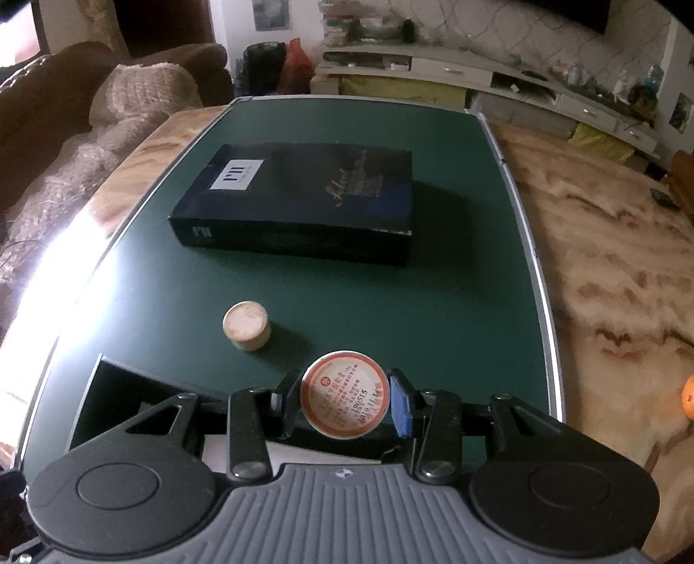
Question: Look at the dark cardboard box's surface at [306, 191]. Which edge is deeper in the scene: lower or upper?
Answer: upper

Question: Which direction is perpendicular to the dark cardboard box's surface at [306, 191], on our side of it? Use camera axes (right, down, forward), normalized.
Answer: (-0.01, -0.59, -0.81)

